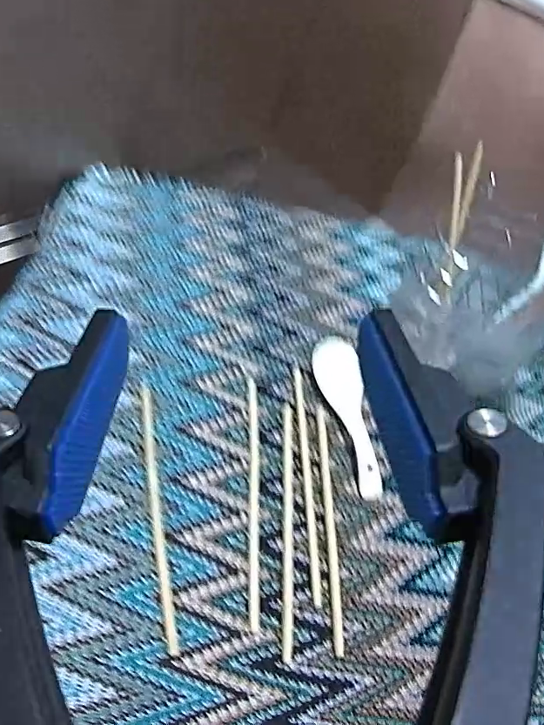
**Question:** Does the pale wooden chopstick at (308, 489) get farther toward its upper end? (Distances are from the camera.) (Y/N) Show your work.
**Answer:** Ends: upper (296, 366); lower (317, 609)
Axis, lower to upper (right, down, forward): [-0.05, -0.80, 0.60]
Result: Y

